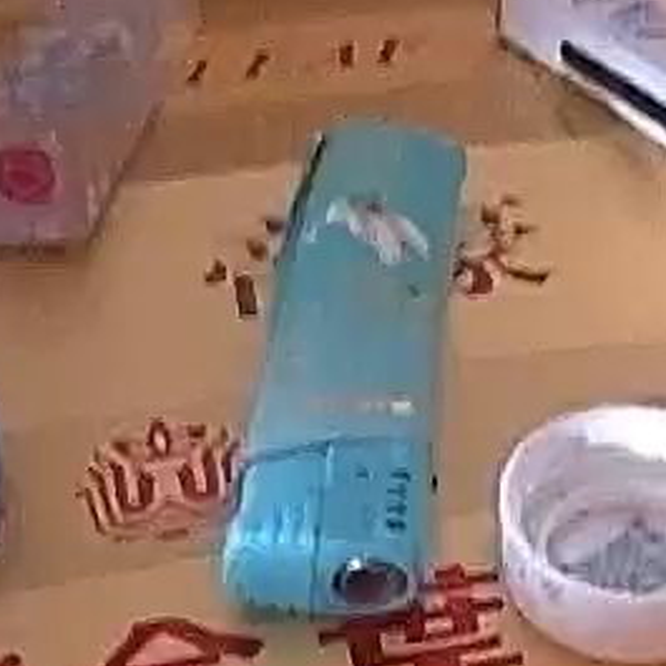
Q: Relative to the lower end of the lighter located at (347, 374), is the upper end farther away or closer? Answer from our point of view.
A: farther away
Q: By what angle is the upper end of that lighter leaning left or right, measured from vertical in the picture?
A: right by 7°
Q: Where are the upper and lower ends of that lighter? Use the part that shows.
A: (382, 121) and (319, 628)
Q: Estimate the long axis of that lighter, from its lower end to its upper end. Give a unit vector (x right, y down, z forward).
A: (0.09, -0.68, 0.73)
